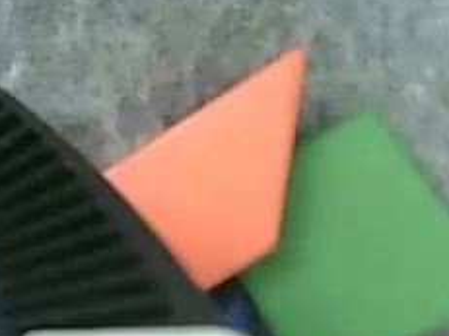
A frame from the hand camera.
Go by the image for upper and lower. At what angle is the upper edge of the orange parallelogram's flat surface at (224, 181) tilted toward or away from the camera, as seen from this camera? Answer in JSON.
{"direction": "away", "degrees": 7}
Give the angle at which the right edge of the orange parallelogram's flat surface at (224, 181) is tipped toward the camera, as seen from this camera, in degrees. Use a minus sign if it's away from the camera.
5
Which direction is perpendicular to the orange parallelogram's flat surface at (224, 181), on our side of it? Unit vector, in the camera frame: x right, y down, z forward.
(-0.08, -0.13, -0.99)
